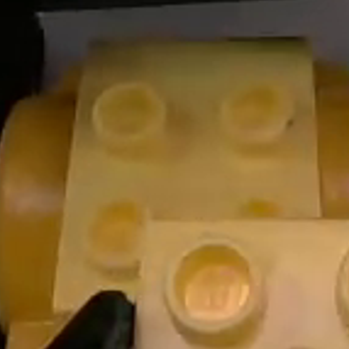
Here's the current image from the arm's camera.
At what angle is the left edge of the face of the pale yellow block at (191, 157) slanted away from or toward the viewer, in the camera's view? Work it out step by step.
Normal (right, down, forward): (-0.08, -0.42, -0.91)
Result: away from the viewer by 4 degrees

